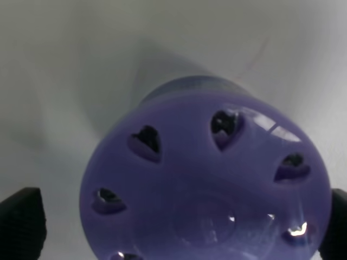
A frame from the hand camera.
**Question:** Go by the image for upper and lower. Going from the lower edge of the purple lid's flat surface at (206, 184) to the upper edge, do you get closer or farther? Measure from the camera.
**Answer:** closer

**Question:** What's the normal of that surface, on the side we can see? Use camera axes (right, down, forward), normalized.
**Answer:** x=-0.02, y=0.29, z=-0.96

